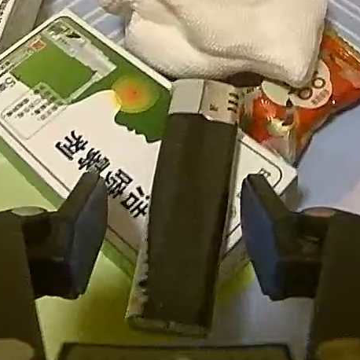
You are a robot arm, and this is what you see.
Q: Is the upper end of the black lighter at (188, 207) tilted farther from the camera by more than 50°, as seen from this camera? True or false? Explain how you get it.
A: Ends: upper (213, 80); lower (161, 332)
Axis, lower to upper (right, down, forward): [0.19, -0.85, 0.49]
Result: False.
